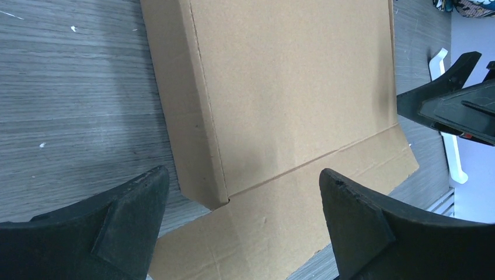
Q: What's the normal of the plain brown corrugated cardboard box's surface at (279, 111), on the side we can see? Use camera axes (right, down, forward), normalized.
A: (0.61, 0.00, -0.79)
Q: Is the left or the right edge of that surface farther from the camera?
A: The right edge
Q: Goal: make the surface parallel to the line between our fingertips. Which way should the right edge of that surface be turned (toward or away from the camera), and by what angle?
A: Turn it 38° toward the camera
